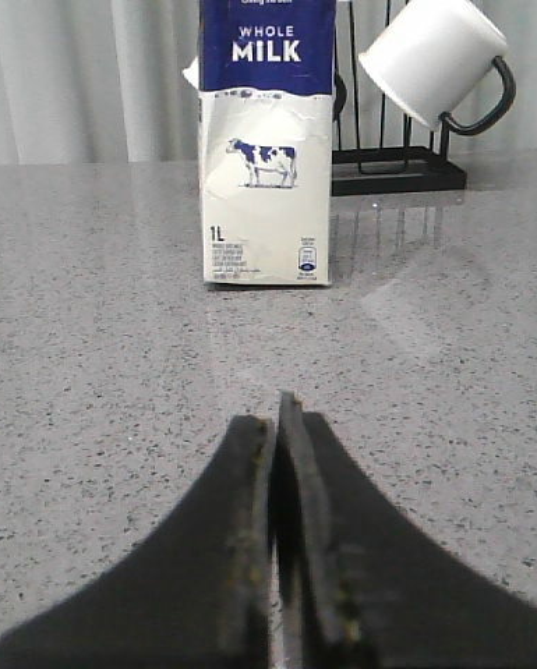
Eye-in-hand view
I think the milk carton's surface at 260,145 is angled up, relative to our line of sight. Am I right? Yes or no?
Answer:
No
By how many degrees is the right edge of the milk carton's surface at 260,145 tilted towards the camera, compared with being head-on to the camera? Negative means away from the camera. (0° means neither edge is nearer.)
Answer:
4
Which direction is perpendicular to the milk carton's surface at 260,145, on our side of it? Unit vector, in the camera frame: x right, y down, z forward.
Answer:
x=-0.05, y=0.42, z=-0.91
